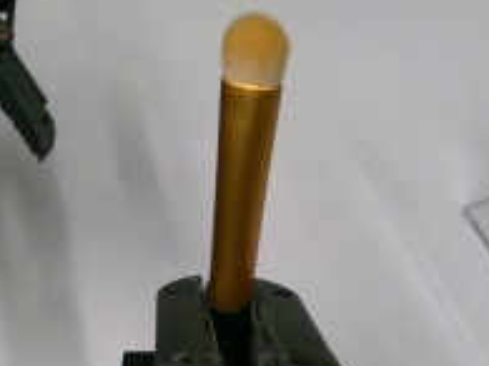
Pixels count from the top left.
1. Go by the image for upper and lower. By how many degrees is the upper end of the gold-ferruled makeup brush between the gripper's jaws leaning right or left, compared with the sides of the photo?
6° right.
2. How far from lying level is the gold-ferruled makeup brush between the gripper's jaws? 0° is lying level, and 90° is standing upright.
62°.
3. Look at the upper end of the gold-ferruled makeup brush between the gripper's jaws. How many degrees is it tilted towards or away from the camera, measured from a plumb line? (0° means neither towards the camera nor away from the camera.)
28° away from the camera.
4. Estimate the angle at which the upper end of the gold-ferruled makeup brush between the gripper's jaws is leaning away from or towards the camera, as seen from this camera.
22° towards the camera.
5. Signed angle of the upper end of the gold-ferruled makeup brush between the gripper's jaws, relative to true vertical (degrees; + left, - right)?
-7
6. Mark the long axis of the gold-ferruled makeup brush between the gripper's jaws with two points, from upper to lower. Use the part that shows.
(262, 13) and (228, 312)
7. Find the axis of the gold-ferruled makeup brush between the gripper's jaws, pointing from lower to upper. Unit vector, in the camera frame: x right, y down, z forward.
[0.09, -0.93, -0.37]
